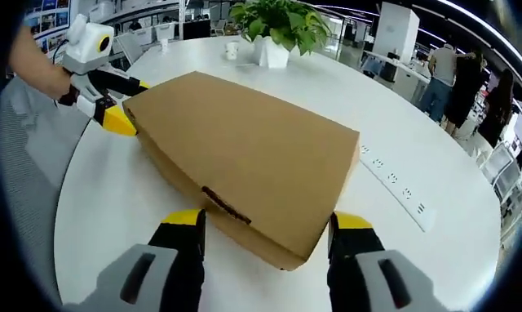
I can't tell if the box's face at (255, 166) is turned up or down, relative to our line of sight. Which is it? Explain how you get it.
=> Normal (right, down, forward): x=0.06, y=-0.69, z=-0.72
Result: up
